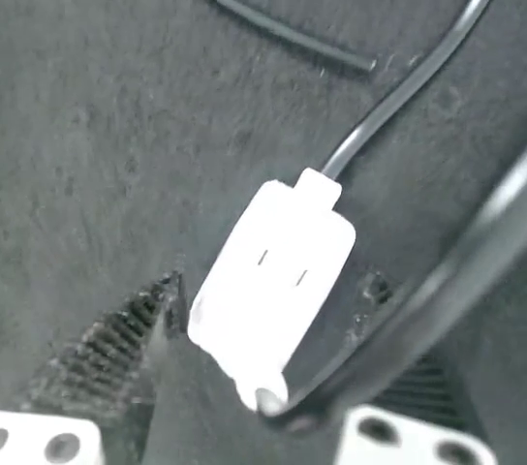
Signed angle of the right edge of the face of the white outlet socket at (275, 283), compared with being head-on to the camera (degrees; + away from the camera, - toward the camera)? 7
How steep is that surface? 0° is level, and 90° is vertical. 12 deg.
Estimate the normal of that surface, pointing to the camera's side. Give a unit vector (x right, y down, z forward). x=0.09, y=0.01, z=-1.00
